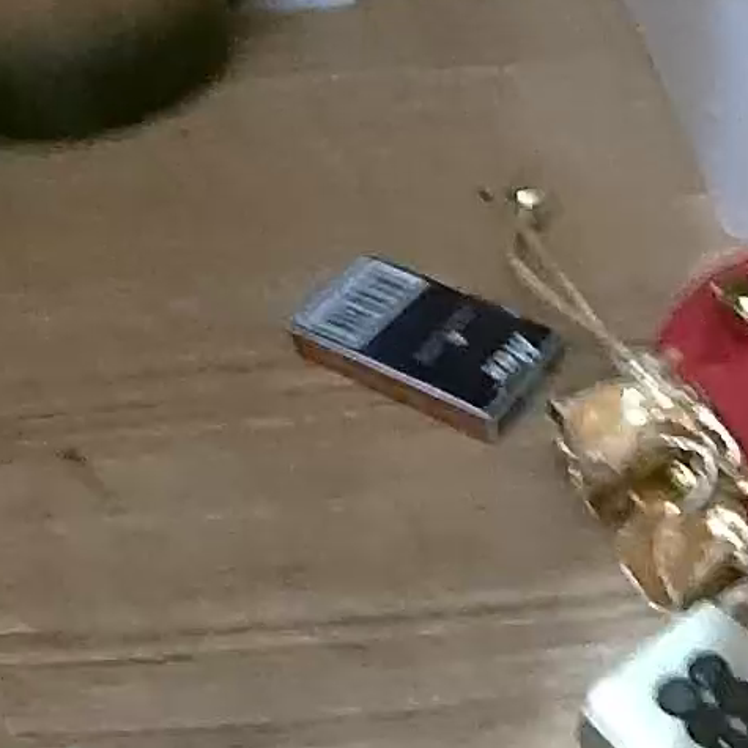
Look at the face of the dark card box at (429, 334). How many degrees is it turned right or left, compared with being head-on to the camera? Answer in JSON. {"direction": "left", "degrees": 2}
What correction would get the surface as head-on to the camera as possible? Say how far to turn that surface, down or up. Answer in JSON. {"turn": "down", "degrees": 47}
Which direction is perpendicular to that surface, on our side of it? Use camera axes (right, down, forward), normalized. [-0.07, -0.70, -0.71]
